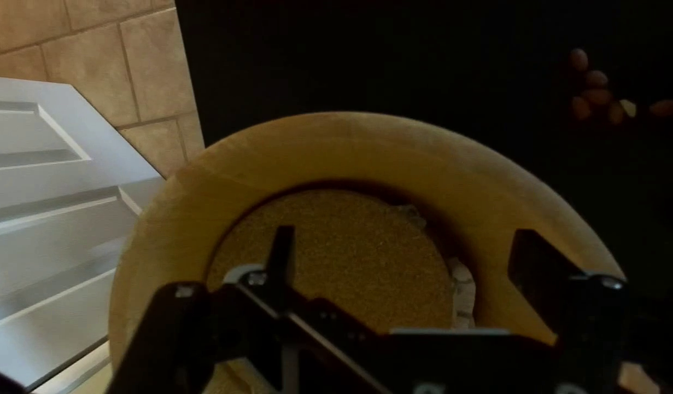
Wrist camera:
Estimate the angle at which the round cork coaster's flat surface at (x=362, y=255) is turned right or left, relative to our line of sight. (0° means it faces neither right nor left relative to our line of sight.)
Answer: 3 degrees left
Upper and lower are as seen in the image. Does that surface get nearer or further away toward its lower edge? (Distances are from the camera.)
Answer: Further away
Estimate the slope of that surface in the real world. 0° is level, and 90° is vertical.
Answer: 7 degrees
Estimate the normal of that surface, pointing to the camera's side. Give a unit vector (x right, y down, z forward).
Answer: x=-0.10, y=0.17, z=-0.98
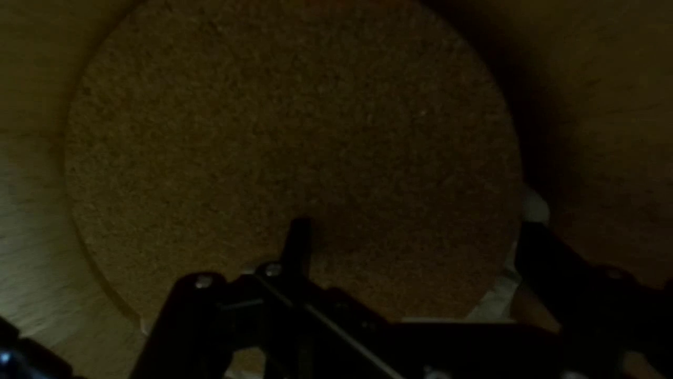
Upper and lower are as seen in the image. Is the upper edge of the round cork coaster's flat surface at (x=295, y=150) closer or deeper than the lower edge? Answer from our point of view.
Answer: Closer
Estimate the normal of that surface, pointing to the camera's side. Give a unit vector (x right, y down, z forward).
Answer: x=-0.07, y=0.32, z=-0.94
